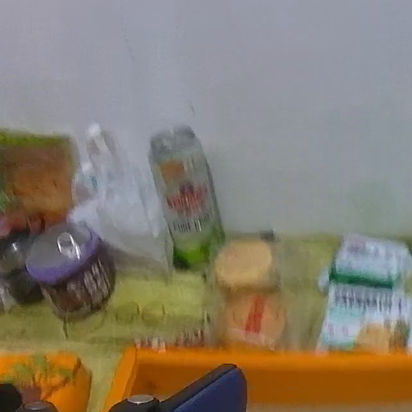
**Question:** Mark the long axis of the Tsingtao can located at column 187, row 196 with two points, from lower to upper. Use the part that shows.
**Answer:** column 203, row 265 and column 173, row 127

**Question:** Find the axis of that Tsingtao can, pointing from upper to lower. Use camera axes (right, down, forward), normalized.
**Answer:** x=0.19, y=0.86, z=0.48

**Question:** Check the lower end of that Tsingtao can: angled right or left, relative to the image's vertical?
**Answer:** Right.

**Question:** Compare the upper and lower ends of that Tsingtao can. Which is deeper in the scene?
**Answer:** The lower end.

